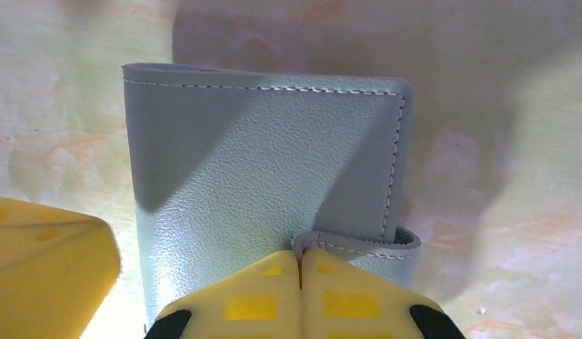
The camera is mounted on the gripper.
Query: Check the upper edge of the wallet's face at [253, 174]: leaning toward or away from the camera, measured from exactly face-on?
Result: Toward.
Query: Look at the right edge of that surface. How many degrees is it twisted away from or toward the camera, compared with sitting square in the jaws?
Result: Toward by 6°.
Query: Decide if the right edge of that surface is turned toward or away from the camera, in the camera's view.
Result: Toward.
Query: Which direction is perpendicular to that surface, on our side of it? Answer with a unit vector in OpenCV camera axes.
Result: (-0.12, 0.37, -0.92)
